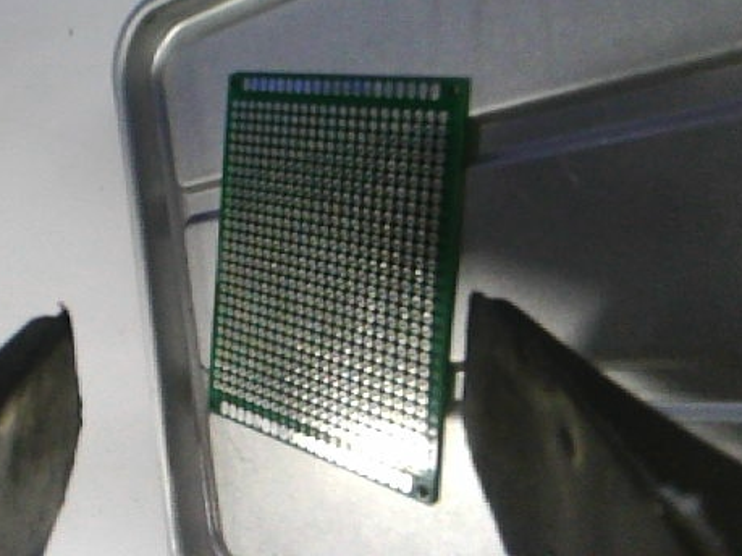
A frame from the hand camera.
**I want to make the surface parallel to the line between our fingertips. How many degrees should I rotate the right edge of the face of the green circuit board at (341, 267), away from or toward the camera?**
turn it 41° away from the camera

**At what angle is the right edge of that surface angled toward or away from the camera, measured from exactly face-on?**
36° toward

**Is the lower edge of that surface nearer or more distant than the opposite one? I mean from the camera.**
more distant

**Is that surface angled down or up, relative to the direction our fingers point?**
up

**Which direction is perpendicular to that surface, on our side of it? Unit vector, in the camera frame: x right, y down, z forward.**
x=-0.55, y=0.13, z=-0.83

